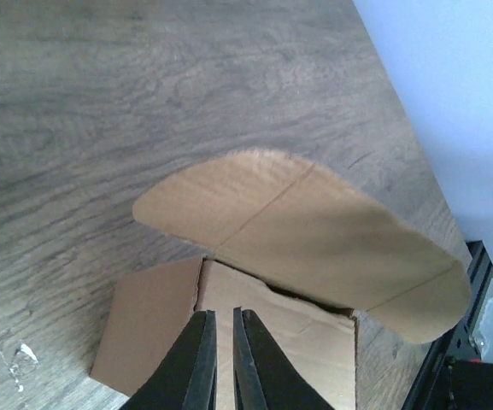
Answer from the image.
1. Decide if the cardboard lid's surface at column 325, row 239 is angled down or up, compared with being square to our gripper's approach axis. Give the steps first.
Normal (right, down, forward): (0.10, 0.71, -0.70)
Fingers: (-0.06, -0.41, 0.91)
Result: Down
